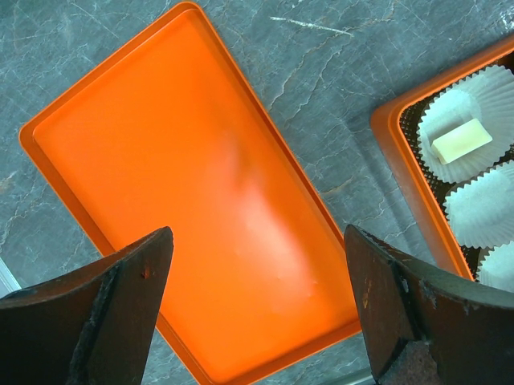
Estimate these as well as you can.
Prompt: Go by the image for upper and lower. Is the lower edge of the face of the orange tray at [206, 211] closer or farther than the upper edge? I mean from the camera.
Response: farther

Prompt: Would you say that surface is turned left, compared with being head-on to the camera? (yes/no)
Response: yes

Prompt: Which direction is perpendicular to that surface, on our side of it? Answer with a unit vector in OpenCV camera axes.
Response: x=-0.10, y=0.20, z=-0.98

